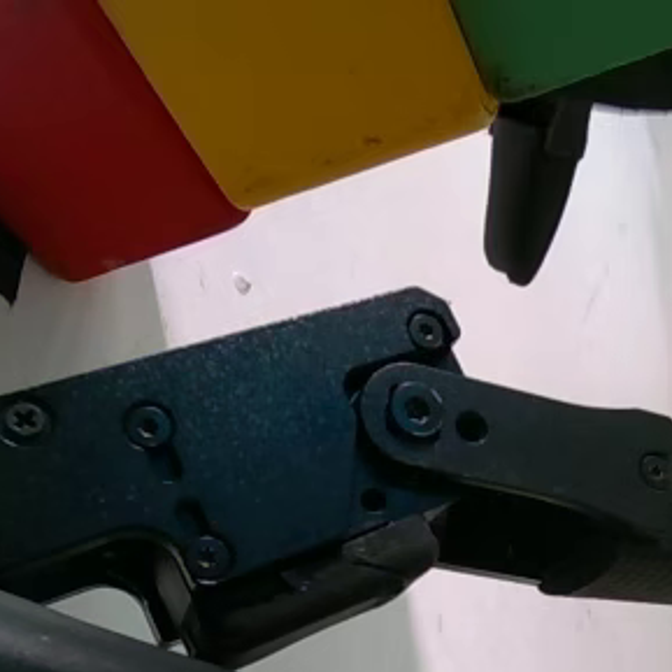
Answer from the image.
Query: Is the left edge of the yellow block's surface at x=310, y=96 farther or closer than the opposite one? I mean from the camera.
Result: Farther.
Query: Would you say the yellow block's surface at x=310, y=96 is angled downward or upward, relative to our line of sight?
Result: Down.
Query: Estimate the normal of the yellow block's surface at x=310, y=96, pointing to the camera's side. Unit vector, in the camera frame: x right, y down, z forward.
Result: [-0.21, 0.64, -0.74]
